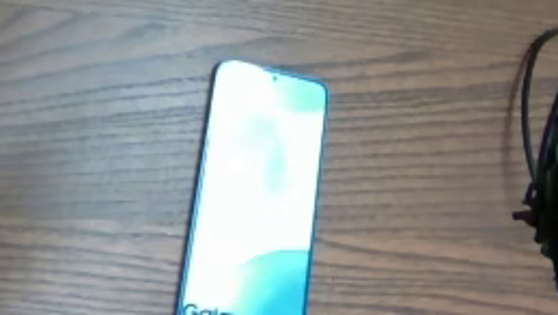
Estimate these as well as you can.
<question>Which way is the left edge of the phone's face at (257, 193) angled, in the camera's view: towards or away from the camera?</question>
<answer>Towards</answer>
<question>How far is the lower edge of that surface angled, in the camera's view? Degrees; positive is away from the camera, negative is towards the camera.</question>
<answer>3</answer>
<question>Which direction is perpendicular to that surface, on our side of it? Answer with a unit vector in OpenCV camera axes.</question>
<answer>(0.36, 0.00, -0.93)</answer>
